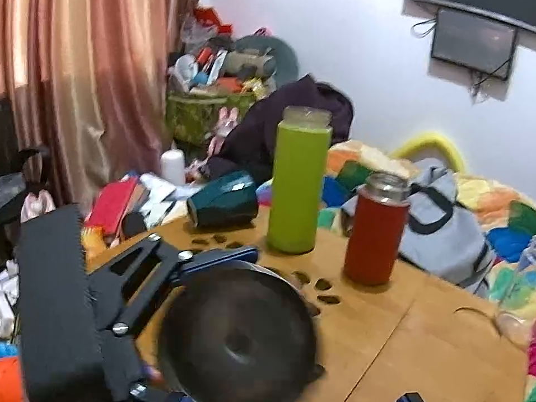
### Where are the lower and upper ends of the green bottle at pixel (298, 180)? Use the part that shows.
(291, 253) and (306, 107)

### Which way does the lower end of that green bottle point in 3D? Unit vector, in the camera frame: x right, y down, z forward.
x=-0.05, y=0.94, z=0.35

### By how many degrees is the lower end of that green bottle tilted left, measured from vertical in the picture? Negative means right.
6

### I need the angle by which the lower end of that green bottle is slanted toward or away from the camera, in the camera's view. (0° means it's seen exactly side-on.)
17° away.

